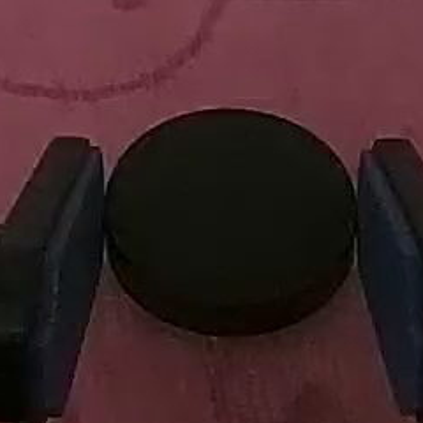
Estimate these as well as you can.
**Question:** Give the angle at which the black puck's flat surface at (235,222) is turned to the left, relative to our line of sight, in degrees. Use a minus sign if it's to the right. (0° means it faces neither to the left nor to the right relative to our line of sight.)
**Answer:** -5

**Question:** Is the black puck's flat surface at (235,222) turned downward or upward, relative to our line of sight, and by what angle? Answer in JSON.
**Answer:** {"direction": "up", "degrees": 21}

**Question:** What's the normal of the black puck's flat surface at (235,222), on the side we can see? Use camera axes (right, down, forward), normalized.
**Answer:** (0.07, -0.37, -0.93)

